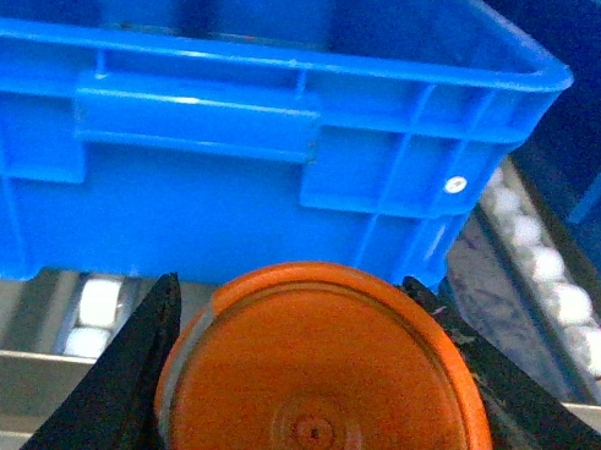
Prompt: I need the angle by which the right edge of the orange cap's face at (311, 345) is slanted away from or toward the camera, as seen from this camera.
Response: 10° away from the camera

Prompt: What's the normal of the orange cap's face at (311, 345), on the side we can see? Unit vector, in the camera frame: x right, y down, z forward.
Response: (0.16, -0.28, -0.95)

